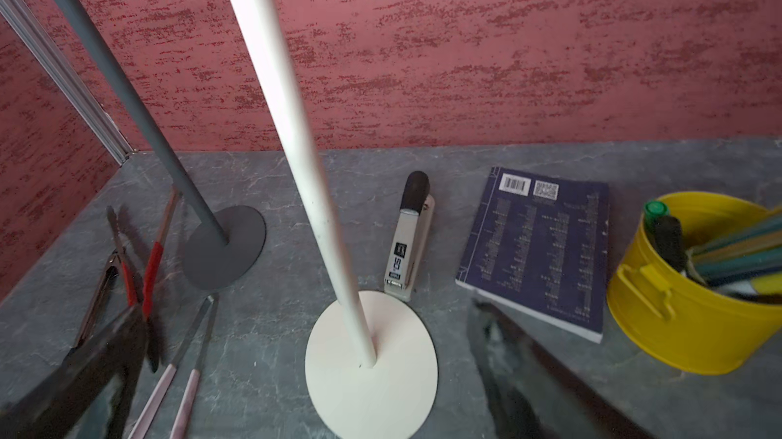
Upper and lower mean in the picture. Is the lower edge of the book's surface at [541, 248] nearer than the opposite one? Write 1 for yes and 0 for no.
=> 1
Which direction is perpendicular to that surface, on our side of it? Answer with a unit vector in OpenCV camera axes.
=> (-0.13, -0.61, -0.78)
